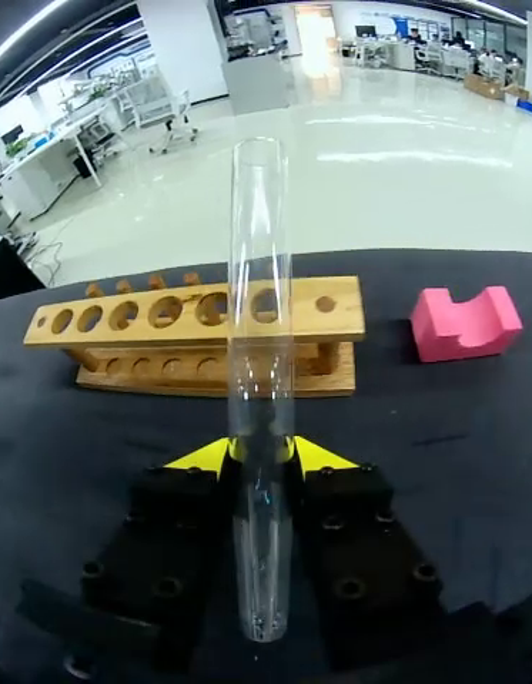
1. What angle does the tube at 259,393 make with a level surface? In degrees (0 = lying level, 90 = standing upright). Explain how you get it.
Ends: upper 258,138; lower 267,641
Axis, lower to upper (right, down, forward): (-0.01, -1.00, 0.09)
Up: (-0.17, -0.50, -0.85)
Result: 25 deg.
